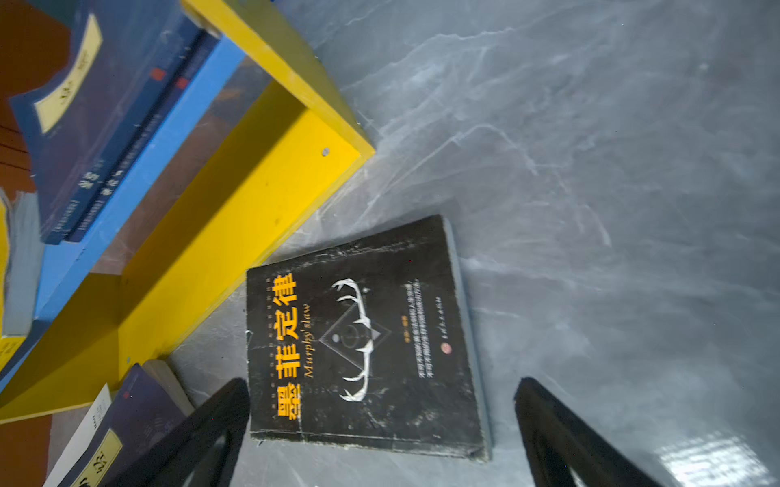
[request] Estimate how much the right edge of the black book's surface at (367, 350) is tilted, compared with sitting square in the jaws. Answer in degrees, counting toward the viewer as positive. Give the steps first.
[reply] Normal (right, down, forward): [-0.47, -0.18, -0.87]
Line between the fingertips: [1.00, 0.00, 0.04]
Result: 30
